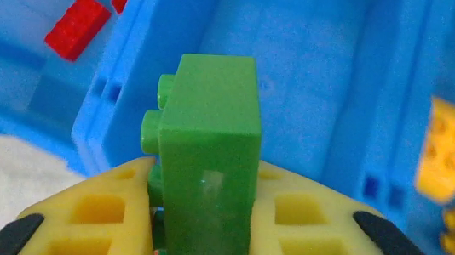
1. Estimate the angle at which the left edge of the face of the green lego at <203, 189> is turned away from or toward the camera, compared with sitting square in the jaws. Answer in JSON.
{"direction": "away", "degrees": 6}
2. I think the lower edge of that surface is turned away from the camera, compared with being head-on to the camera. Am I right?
Yes.
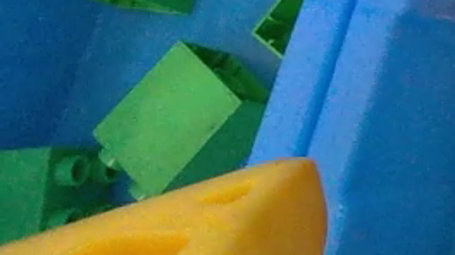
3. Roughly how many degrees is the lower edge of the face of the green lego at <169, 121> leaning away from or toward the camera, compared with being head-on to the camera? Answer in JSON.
{"direction": "toward", "degrees": 5}
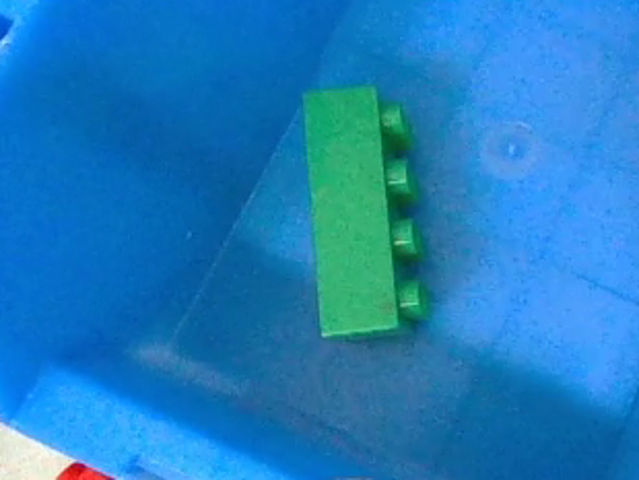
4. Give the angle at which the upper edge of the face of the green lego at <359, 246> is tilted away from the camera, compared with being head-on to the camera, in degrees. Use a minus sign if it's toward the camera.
7
